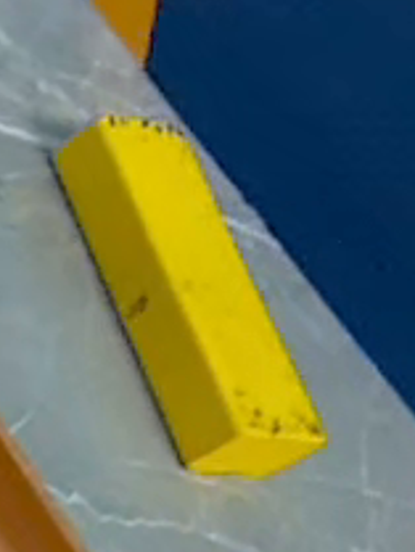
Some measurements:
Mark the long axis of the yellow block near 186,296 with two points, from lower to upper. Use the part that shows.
259,478 and 114,114

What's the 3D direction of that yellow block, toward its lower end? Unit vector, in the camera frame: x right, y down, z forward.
(0.34, 0.84, -0.42)

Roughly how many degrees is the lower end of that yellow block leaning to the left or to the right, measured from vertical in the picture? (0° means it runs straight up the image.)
22 degrees to the right

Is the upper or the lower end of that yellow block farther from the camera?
the upper end

